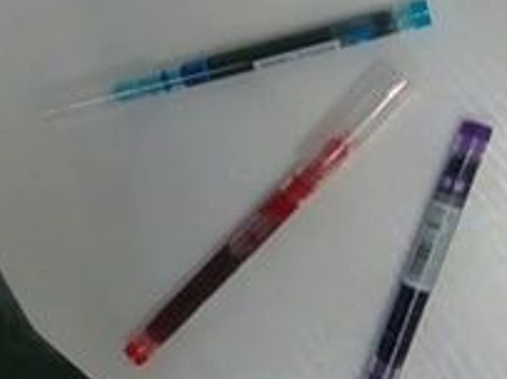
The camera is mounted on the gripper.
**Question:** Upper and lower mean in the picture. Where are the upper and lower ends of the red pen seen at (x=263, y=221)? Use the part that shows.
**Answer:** (x=400, y=73) and (x=132, y=361)

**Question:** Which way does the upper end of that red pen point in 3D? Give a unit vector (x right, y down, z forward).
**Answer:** [0.65, -0.75, -0.13]

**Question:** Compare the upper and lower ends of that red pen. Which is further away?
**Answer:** lower

